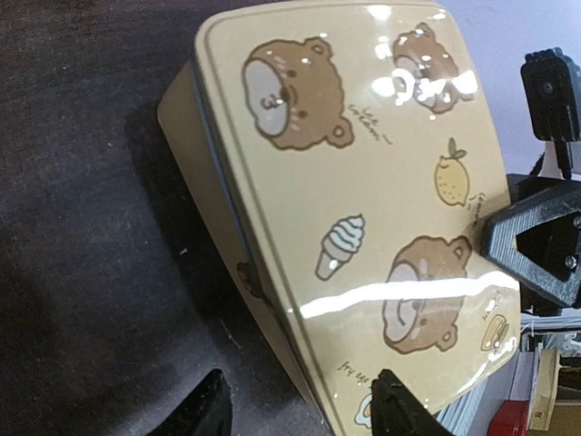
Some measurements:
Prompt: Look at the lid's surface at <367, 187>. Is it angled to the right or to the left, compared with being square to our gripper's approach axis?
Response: Right.

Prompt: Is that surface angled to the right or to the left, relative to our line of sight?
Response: Right.

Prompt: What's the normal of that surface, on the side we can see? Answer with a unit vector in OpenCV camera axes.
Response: (0.27, 0.07, -0.96)

